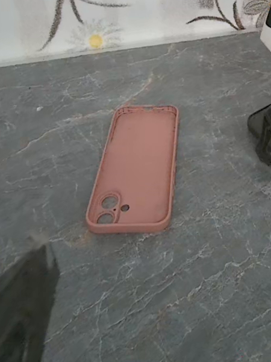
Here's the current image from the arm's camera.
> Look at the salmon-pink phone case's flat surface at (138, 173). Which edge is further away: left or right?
Left.
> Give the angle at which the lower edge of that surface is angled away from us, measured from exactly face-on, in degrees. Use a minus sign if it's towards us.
-40
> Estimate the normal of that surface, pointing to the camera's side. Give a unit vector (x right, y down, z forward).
x=-0.15, y=-0.63, z=-0.76
